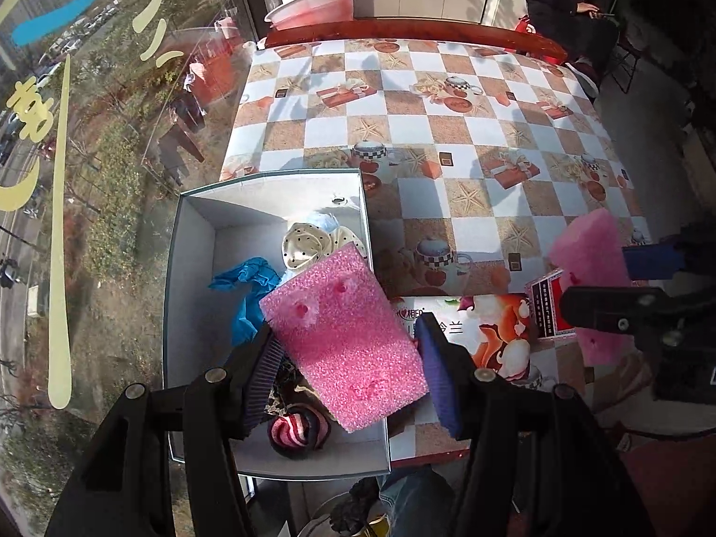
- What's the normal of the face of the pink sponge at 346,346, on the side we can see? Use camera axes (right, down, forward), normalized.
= [0.07, 0.04, -1.00]
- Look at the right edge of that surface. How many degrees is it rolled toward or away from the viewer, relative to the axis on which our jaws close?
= away by 2 degrees
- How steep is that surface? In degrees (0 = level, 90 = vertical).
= 18 degrees
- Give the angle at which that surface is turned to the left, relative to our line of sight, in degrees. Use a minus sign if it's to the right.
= -2
